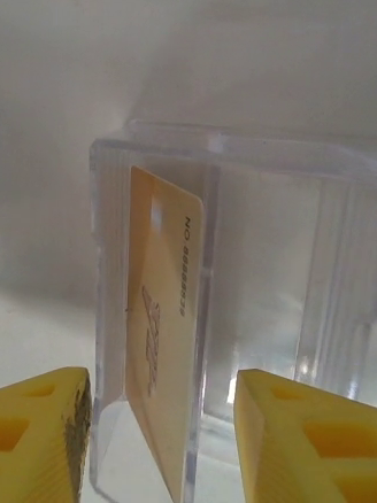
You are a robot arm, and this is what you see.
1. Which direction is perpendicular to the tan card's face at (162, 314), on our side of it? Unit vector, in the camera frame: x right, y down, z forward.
(-0.90, 0.07, -0.43)
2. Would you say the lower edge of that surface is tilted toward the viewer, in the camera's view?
Nope
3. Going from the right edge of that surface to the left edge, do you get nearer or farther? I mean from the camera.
Farther
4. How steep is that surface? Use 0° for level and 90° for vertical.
41°
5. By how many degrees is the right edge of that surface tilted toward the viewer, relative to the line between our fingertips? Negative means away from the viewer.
68
